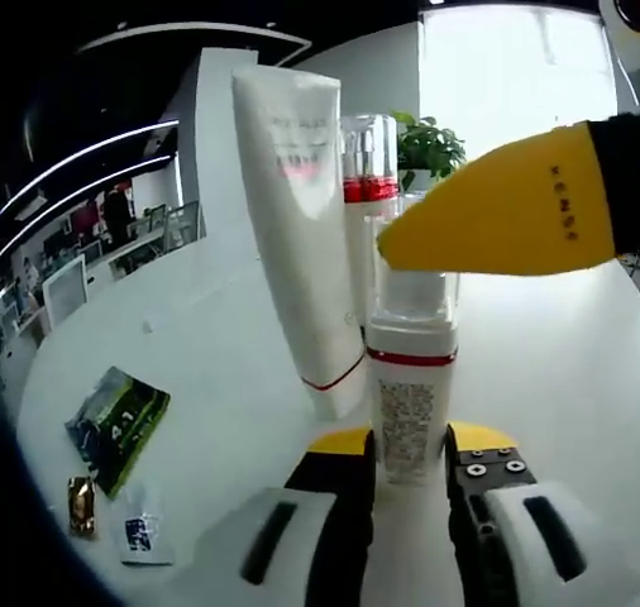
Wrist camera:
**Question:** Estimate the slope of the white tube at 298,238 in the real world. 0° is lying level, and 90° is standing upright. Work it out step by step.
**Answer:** Ends: lower 345,414; upper 284,60
Axis, upper to lower (right, down, forward): [0.21, 0.88, 0.42]
Up: [-0.18, -0.87, -0.46]
Result: 87 deg

